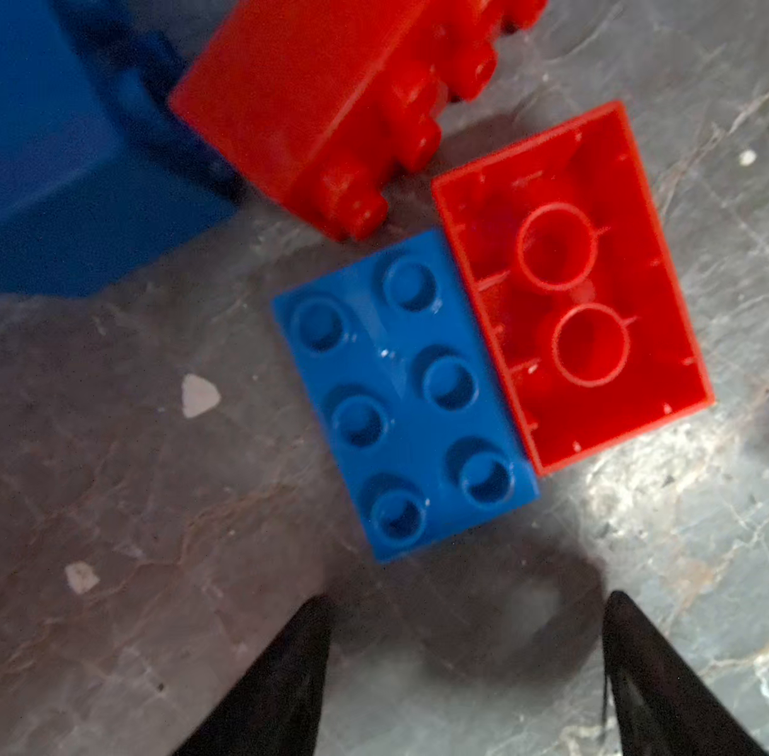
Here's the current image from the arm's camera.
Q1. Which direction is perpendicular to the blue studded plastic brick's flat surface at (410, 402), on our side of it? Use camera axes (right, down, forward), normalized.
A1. x=-0.19, y=0.07, z=-0.98

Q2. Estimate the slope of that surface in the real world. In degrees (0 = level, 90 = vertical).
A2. 3 deg.

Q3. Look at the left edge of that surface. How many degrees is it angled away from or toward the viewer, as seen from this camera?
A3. 7 deg away from the viewer.

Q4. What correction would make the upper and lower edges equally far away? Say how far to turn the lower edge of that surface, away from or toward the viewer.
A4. Turn it 7 deg toward the viewer.

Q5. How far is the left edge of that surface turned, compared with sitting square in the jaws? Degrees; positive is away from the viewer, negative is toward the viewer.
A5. 0

